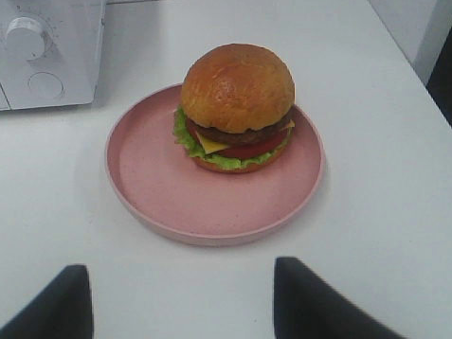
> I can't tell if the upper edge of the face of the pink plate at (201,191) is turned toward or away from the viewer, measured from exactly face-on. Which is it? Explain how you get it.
Normal (right, down, forward): (0.03, -0.65, -0.76)
Result: Away from the viewer.
